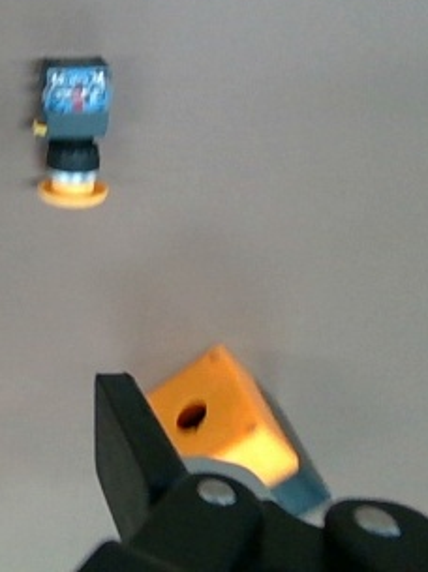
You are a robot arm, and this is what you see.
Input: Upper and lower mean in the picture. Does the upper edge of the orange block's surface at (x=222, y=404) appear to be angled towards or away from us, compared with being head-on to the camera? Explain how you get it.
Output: Normal (right, down, forward): (-0.54, -0.61, -0.57)
Result: away
